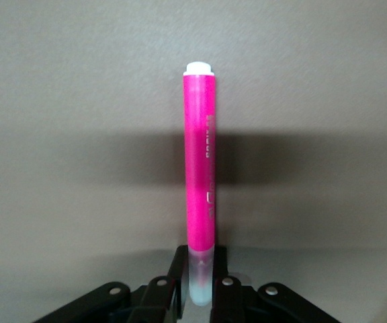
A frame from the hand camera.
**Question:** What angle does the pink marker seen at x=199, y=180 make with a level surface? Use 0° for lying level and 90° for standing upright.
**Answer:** 2°

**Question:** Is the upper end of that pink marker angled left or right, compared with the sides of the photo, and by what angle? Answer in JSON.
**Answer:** {"direction": "none", "degrees": 0}

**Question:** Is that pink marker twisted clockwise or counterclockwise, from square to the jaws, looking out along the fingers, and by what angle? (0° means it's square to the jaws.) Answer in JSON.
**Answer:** {"direction": "clockwise", "degrees": 2}

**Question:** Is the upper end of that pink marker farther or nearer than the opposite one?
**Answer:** nearer

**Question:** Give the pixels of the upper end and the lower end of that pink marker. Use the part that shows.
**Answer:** x=199, y=62 and x=201, y=305

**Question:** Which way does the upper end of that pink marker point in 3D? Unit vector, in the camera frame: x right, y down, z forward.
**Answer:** [-0.01, -0.96, -0.27]

